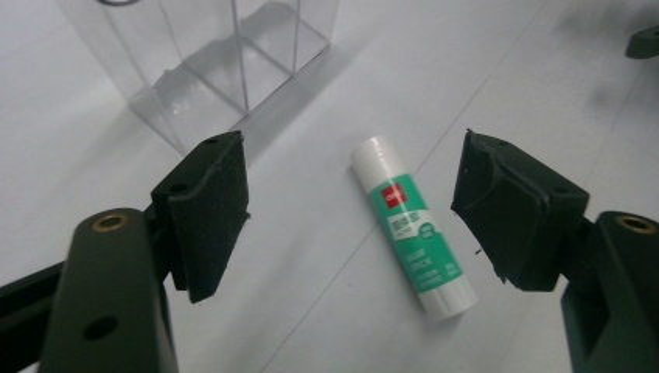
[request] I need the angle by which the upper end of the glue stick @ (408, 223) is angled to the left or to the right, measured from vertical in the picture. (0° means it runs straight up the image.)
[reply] To the left by 26 deg.
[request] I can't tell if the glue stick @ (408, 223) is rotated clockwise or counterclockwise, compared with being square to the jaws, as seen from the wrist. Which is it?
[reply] Counterclockwise.
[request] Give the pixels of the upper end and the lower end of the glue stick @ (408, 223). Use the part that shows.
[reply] (368, 140) and (453, 315)
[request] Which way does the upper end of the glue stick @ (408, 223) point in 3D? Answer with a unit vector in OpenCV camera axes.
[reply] x=-0.38, y=-0.88, z=0.27
